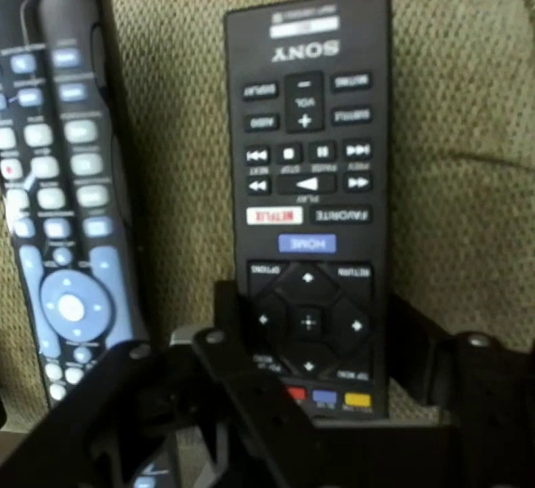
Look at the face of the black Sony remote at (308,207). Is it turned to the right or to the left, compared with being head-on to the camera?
left
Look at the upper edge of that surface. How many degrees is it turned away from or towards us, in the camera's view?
towards by 7°
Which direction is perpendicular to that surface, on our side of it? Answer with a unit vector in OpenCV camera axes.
(-0.25, 0.18, -0.95)
